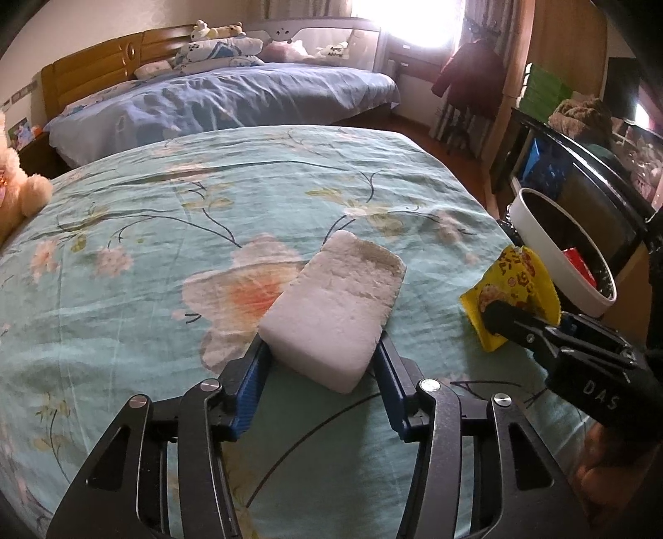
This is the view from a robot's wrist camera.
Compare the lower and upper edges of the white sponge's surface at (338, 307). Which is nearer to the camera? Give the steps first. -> Normal (right, down, forward): (0.12, -0.64, -0.76)
Result: Lower
